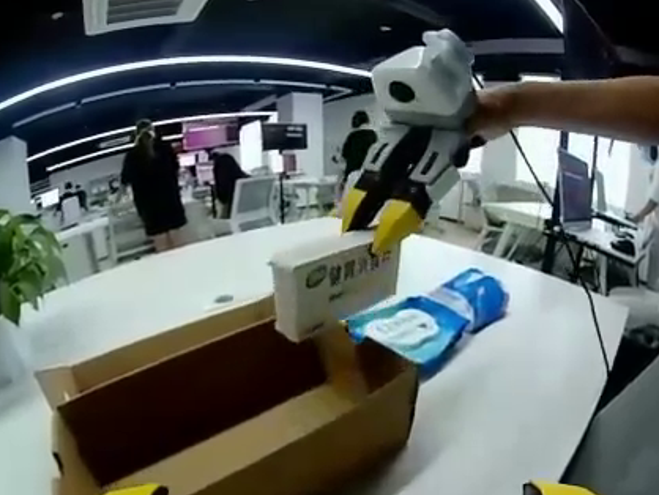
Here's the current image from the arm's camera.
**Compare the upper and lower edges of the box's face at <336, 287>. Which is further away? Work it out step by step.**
Normal (right, down, forward): (0.66, 0.21, -0.72)
Result: Lower.

